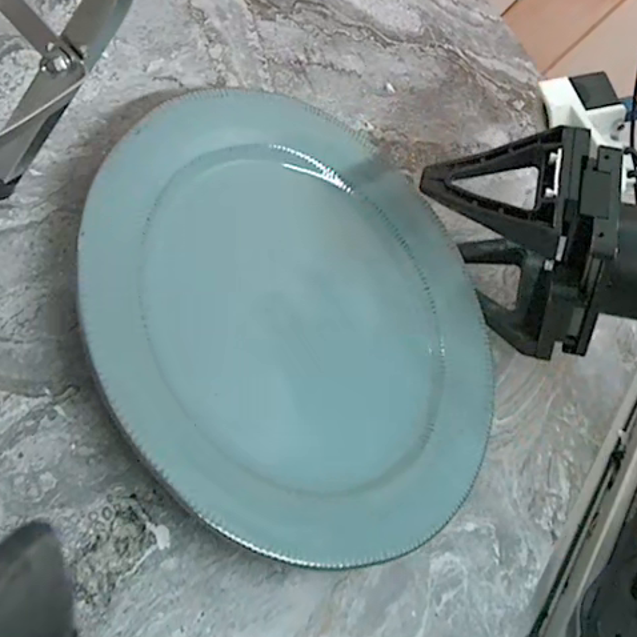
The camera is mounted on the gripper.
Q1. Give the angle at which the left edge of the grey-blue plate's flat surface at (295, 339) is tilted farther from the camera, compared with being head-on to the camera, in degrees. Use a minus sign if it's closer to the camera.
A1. -35

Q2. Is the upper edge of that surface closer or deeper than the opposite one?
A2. deeper

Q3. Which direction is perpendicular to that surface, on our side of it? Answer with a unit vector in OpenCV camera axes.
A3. [0.54, -0.44, -0.72]

